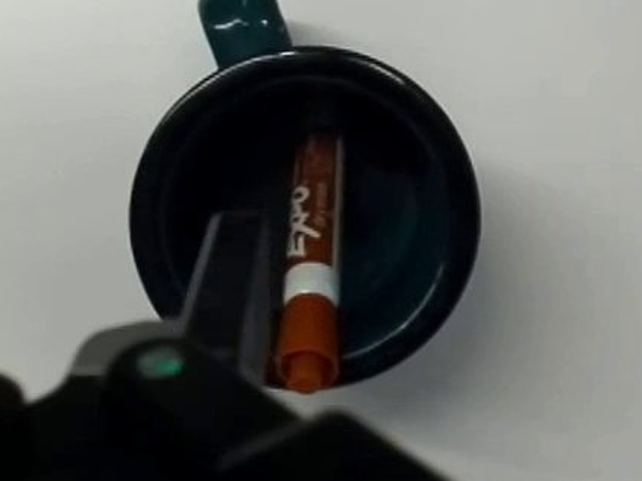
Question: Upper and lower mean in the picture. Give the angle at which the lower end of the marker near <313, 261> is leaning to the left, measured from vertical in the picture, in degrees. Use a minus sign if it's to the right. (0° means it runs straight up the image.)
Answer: 4

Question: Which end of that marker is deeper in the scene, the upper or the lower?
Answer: Upper

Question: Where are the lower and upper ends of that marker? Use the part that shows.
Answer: <305, 393> and <321, 132>

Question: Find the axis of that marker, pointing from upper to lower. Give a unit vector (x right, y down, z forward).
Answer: x=-0.04, y=0.72, z=-0.70

